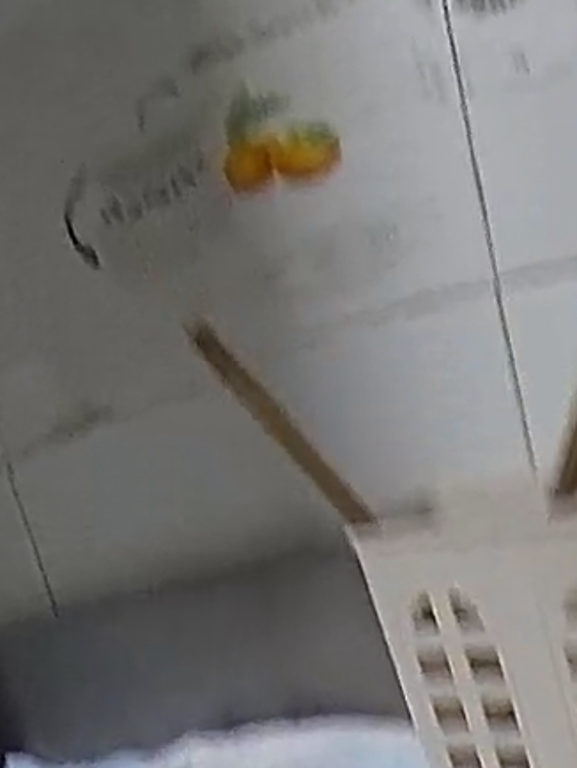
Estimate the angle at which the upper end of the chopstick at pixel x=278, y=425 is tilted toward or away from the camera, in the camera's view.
8 degrees toward.
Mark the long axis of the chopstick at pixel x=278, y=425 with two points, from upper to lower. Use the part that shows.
x=188, y=324 and x=369, y=527
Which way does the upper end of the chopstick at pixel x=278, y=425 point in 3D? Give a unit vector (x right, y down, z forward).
x=-0.64, y=-0.76, z=-0.12
